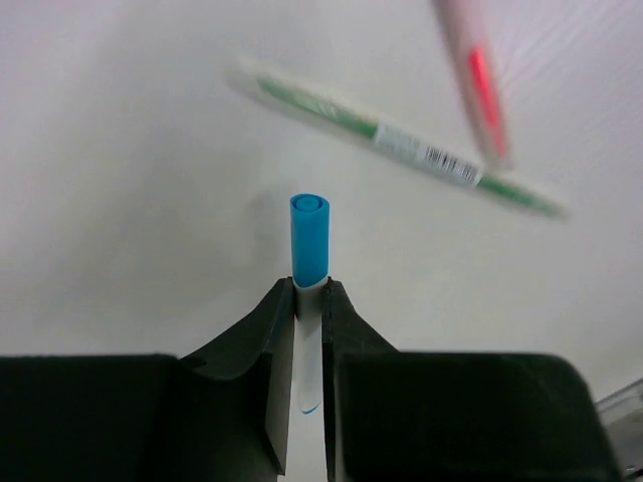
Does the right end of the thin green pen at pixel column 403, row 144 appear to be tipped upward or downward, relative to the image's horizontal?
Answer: Downward.
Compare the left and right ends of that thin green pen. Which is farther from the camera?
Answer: The right end.
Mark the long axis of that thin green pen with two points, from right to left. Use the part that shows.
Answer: column 561, row 216 and column 254, row 78
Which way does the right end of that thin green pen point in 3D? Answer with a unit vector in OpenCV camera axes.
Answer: x=0.91, y=0.31, z=0.27
